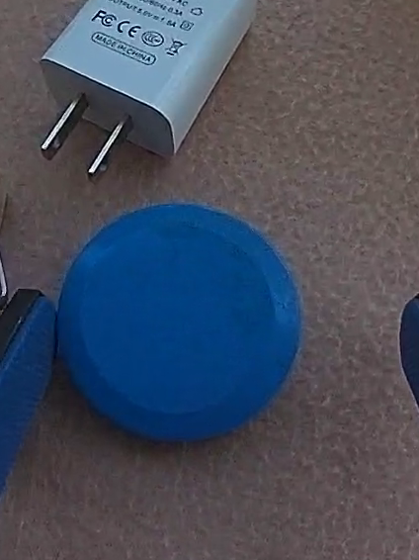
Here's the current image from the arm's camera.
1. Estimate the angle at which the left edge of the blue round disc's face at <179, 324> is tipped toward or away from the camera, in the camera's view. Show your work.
Normal (right, down, forward): (-0.01, -0.10, -0.99)
Result: Away by 3°.
